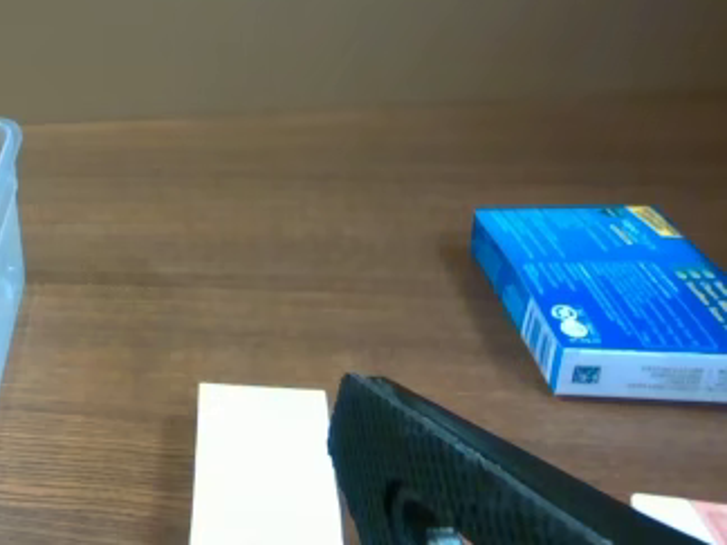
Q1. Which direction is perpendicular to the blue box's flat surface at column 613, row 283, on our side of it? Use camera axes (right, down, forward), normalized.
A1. [0.06, -0.81, -0.58]

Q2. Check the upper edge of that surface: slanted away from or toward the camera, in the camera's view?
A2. away from the camera

